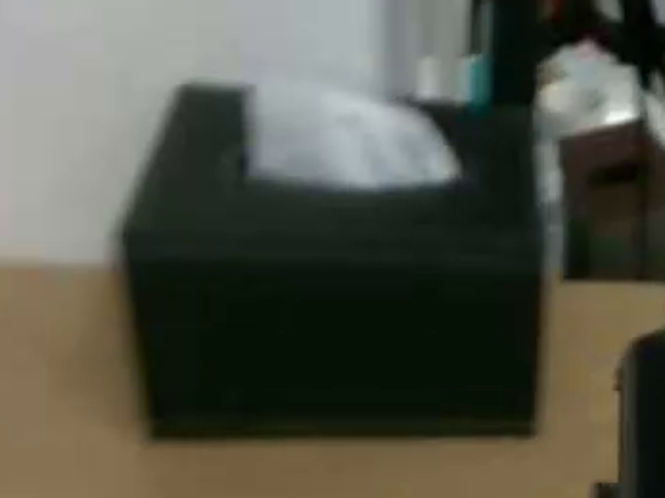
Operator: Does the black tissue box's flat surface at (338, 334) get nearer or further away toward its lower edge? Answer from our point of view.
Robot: Further away
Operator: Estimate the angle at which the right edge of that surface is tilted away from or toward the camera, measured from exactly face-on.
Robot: 5 deg toward
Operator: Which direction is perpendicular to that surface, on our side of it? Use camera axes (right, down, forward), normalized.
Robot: (-0.08, 0.54, -0.84)
